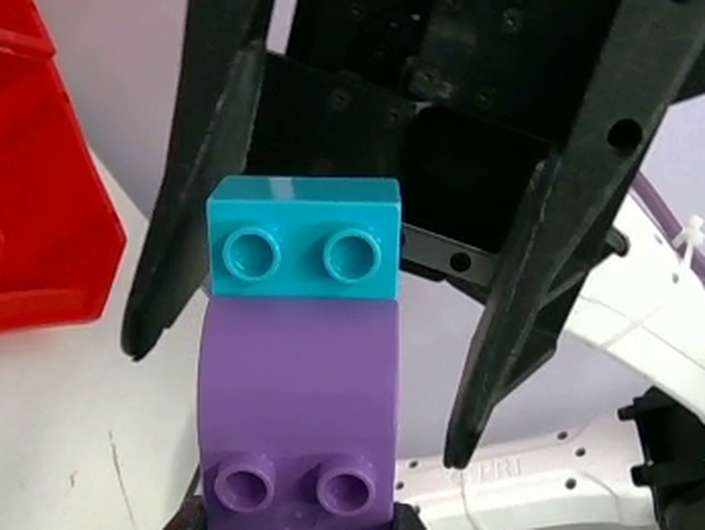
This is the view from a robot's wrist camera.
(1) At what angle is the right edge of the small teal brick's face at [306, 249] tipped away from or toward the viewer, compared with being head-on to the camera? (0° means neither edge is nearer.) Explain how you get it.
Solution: Normal (right, down, forward): [-0.01, 0.30, -0.95]
Result: toward the viewer by 4°
